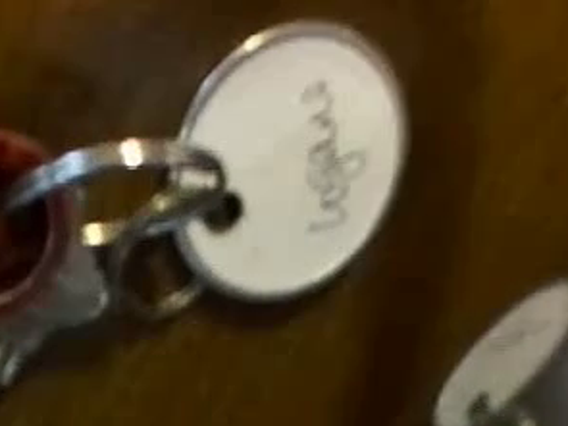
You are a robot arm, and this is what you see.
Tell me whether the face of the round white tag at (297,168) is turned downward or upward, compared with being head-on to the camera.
Down.

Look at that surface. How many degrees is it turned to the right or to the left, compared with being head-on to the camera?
Right by 35 degrees.

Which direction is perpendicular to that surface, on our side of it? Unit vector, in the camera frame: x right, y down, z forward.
(0.55, 0.25, -0.80)

